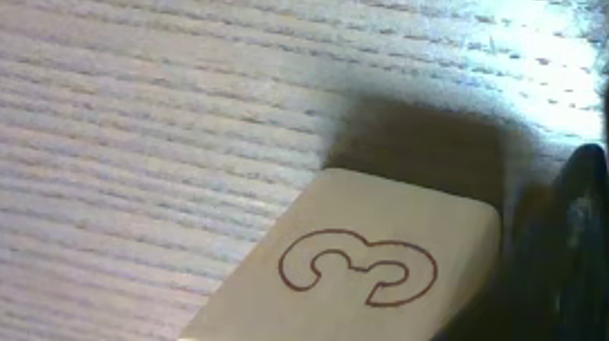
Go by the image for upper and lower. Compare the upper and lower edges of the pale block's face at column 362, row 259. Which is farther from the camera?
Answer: upper
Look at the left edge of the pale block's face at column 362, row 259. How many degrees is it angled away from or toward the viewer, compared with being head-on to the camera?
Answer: away by 11°
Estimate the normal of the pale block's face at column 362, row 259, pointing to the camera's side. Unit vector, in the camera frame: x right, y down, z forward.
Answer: [-0.16, -0.75, -0.64]
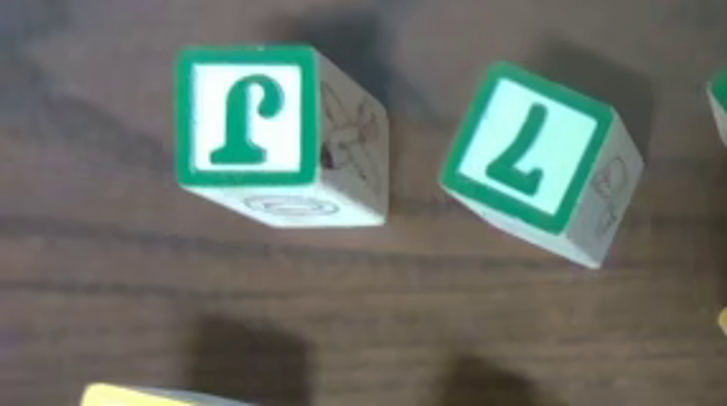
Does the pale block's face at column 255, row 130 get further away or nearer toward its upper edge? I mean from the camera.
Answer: further away
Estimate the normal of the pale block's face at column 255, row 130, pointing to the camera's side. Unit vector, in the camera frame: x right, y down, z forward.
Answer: [-0.46, -0.25, -0.85]
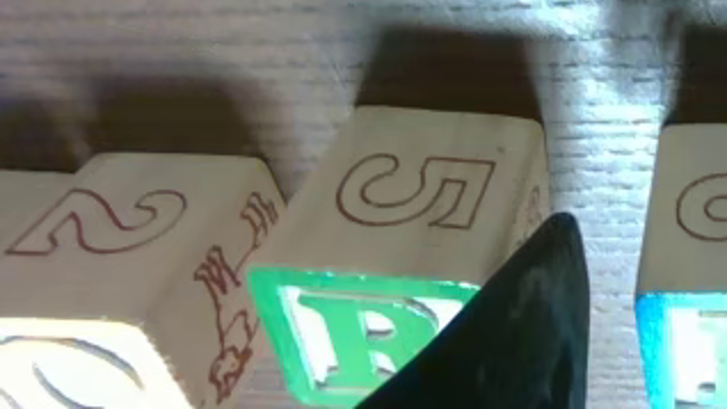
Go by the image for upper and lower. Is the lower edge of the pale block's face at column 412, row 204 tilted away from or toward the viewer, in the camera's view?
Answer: toward
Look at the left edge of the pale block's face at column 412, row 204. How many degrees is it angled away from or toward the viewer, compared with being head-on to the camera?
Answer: away by 13°
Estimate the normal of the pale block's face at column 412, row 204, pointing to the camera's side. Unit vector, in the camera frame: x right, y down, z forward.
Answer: [-0.21, -0.66, -0.72]
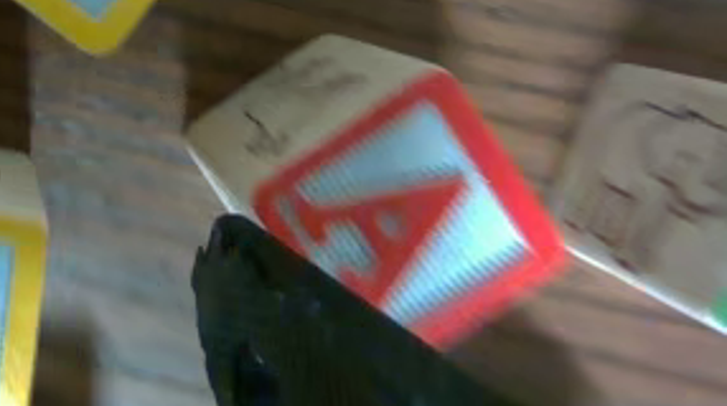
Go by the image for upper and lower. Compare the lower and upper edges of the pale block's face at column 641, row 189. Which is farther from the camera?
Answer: upper
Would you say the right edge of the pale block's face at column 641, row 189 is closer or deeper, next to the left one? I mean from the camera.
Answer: closer
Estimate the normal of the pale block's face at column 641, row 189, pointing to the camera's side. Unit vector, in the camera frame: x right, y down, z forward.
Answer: [-0.82, -0.29, -0.49]
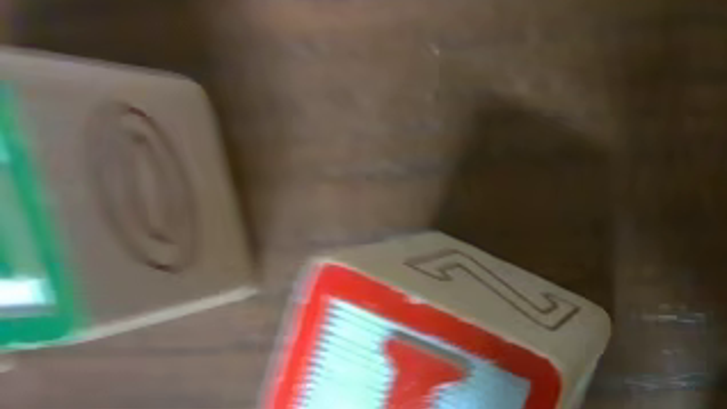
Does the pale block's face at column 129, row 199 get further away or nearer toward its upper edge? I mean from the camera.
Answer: further away
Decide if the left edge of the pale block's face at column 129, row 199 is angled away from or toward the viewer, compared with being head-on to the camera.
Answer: toward
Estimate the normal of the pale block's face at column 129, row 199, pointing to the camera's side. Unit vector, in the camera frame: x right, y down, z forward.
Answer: [0.87, -0.13, -0.47]
